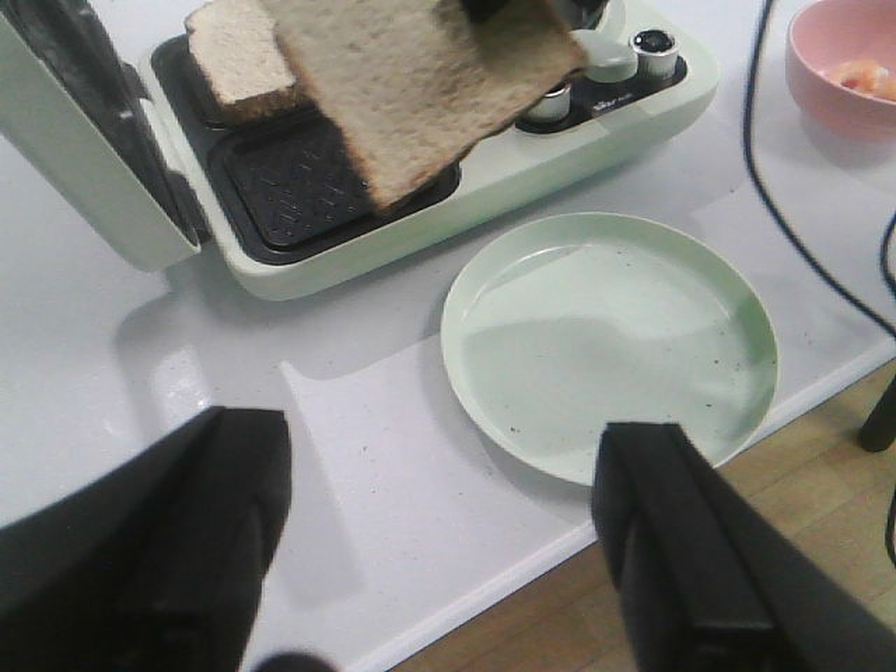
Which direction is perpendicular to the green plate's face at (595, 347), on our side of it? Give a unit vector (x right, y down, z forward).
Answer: x=-0.04, y=-0.54, z=-0.84
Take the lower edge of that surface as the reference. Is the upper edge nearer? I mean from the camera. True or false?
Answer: false
